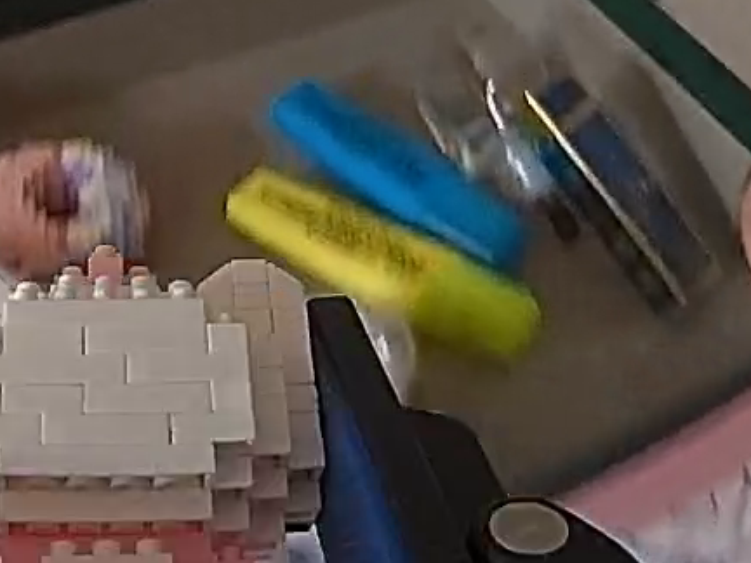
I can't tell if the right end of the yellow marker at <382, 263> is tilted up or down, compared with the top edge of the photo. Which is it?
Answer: Down.
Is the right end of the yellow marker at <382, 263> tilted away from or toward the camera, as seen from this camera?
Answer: Toward the camera.
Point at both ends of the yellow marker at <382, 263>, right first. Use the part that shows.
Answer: <534, 335> and <230, 191>
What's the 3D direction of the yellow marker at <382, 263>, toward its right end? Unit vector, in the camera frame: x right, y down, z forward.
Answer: x=0.83, y=0.41, z=-0.38
